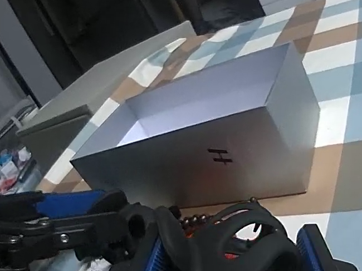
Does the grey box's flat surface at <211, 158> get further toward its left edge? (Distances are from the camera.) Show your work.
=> Normal (right, down, forward): (-0.42, 0.59, -0.69)
Result: yep
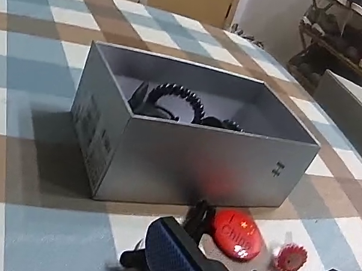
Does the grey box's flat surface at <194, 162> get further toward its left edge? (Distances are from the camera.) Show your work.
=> Normal (right, down, forward): (0.38, 0.61, -0.69)
Result: nope
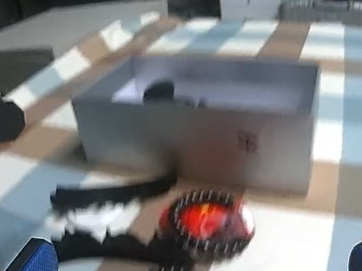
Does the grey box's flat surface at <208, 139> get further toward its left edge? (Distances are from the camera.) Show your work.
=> Normal (right, down, forward): (-0.39, 0.50, -0.77)
Result: yep
